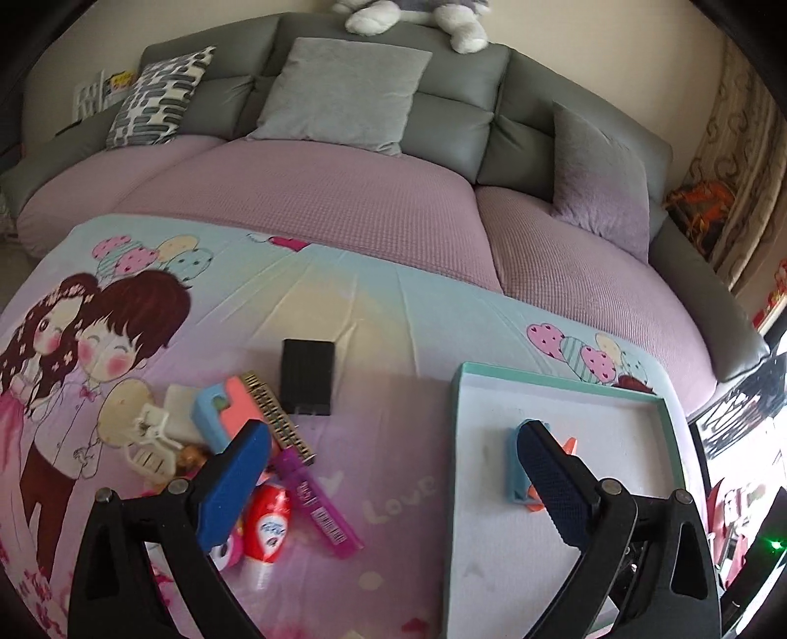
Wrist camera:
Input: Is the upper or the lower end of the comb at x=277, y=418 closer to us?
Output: Lower.
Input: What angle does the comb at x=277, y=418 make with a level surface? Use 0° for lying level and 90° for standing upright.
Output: 3°.
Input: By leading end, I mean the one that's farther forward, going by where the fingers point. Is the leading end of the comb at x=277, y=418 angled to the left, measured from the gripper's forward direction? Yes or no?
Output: Yes.
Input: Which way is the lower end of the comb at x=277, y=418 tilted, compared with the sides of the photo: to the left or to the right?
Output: Right.
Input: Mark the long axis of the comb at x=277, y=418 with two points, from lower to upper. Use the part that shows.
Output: x=311, y=465 and x=246, y=370
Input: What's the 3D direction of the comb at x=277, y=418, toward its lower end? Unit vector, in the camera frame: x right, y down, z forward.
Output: (0.66, 0.66, -0.37)
